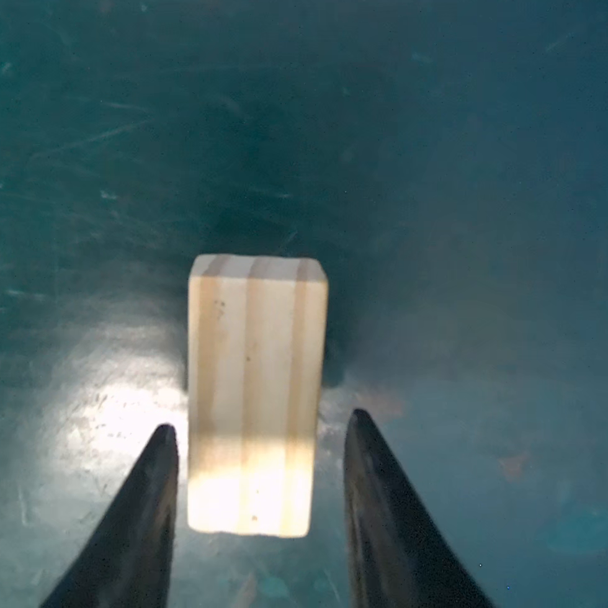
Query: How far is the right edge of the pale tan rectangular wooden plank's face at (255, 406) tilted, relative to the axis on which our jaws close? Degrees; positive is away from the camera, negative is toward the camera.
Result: -2
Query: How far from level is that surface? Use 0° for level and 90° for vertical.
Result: 2 degrees.
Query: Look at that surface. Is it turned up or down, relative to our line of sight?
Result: Down.
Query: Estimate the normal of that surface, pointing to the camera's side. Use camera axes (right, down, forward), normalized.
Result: [0.11, 0.39, -0.91]
